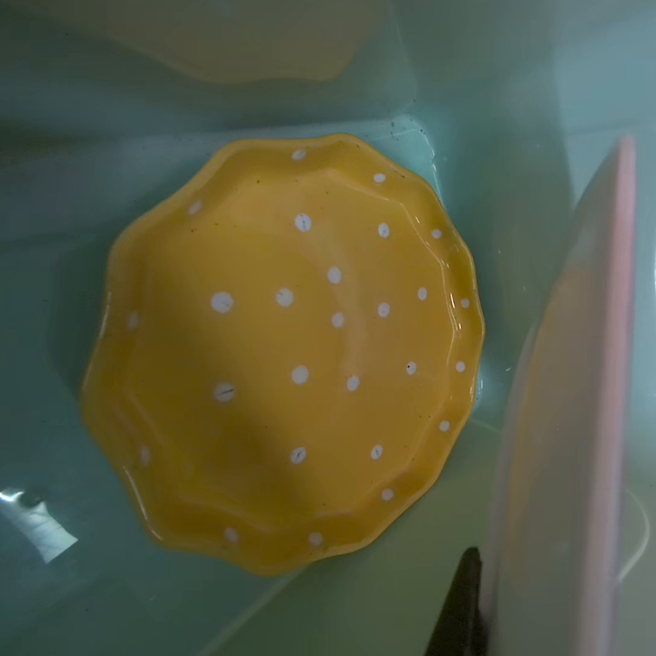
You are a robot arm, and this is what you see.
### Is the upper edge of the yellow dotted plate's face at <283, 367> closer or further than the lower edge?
Closer

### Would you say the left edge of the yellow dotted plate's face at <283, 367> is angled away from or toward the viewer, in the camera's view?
Toward

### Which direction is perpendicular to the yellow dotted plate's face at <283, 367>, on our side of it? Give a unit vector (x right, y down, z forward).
x=0.47, y=0.10, z=-0.88

